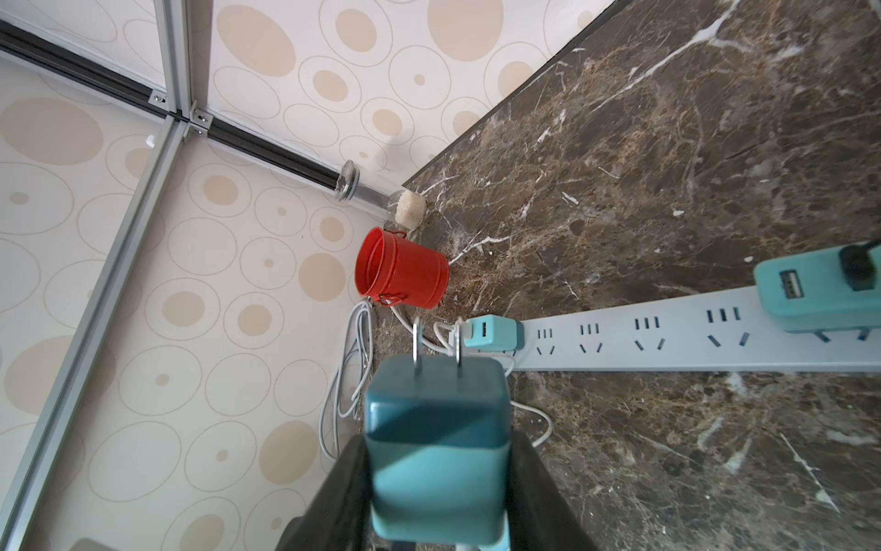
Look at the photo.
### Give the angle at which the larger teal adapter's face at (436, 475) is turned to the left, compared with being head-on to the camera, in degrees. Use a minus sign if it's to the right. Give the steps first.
Normal (right, down, forward): x=-0.09, y=0.20, z=-0.97
Result: 8

